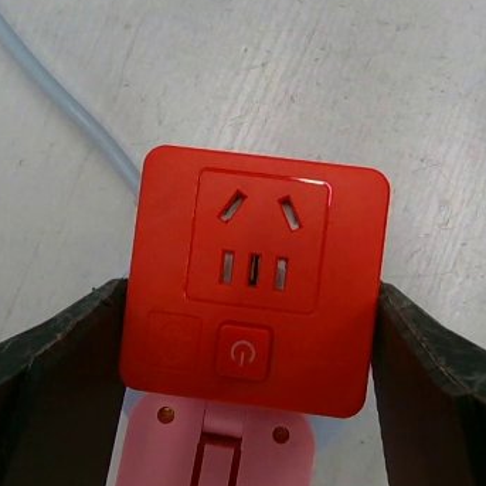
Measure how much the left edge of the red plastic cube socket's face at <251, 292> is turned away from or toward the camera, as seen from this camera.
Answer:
Away by 4°
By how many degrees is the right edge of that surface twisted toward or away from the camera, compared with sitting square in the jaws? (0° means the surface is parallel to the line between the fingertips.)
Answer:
Toward by 1°
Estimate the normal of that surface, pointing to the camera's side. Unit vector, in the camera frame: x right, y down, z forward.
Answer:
x=-0.09, y=-0.03, z=-1.00
